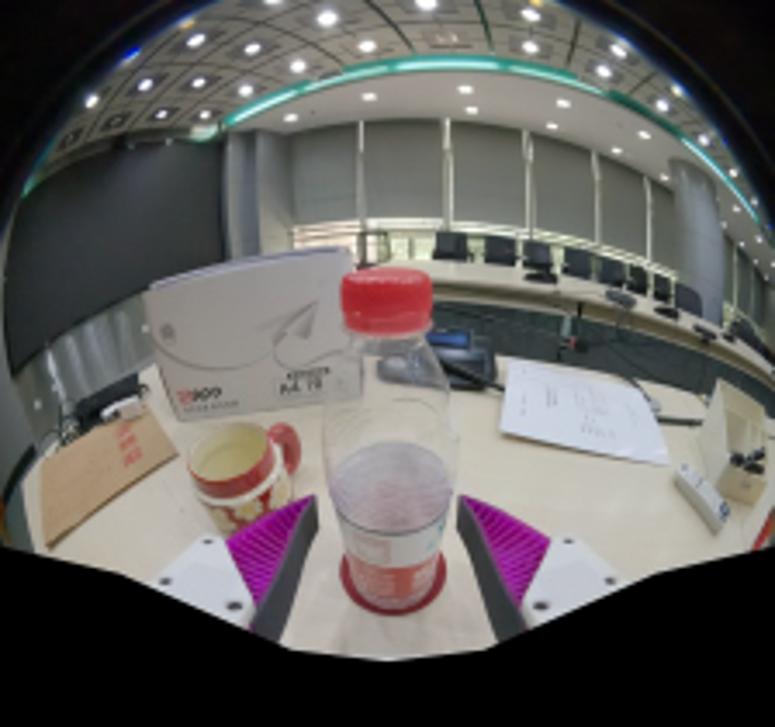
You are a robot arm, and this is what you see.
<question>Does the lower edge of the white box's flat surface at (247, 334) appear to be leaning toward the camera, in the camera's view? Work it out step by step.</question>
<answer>Normal (right, down, forward): (0.25, 0.43, -0.87)
Result: No</answer>
